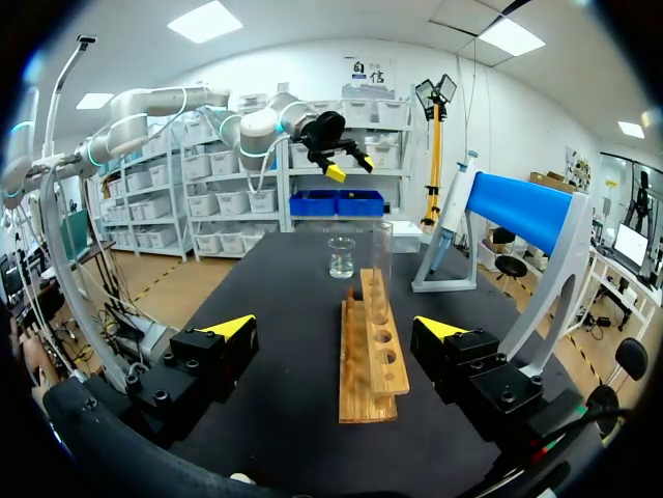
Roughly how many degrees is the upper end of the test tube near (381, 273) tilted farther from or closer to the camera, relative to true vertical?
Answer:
1° closer.
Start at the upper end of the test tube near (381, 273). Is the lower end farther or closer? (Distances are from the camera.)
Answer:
Farther.
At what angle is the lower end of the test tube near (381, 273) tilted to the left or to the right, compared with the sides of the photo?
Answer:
3° left.
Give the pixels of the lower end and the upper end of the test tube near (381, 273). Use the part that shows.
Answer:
(378, 323) and (382, 222)
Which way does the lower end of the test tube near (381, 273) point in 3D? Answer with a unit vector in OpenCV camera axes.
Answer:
x=0.06, y=0.92, z=0.40
